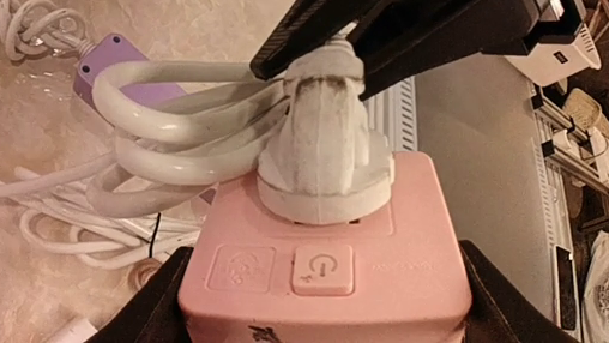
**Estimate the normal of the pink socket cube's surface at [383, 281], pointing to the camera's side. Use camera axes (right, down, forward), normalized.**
(-0.03, -0.75, -0.66)

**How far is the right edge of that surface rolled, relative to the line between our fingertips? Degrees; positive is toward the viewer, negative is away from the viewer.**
0

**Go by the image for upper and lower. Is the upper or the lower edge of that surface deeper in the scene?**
the upper edge

